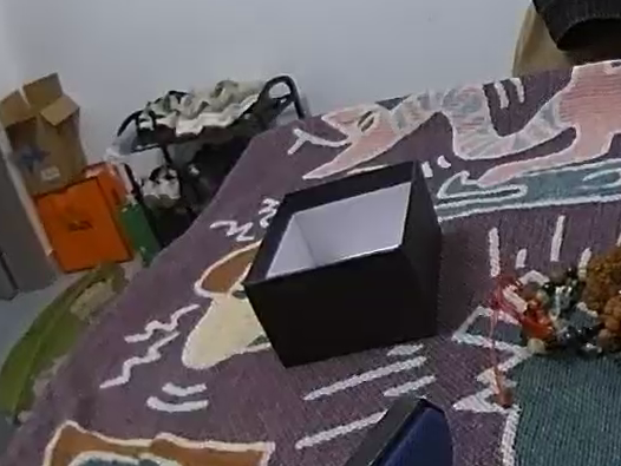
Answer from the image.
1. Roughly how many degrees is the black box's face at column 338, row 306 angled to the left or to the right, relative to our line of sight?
12 deg left
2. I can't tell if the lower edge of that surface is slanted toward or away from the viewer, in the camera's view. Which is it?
away
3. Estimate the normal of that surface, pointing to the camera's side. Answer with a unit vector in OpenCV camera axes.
x=-0.22, y=0.47, z=-0.85
